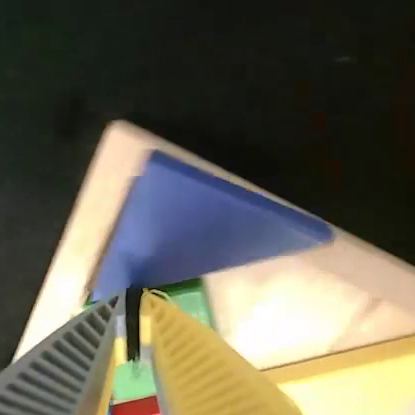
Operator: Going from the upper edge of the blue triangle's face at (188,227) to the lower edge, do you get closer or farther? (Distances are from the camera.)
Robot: farther
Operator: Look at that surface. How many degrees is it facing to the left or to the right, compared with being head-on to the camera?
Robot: left by 5°
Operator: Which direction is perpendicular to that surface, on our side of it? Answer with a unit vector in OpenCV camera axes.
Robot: x=-0.05, y=0.46, z=-0.89
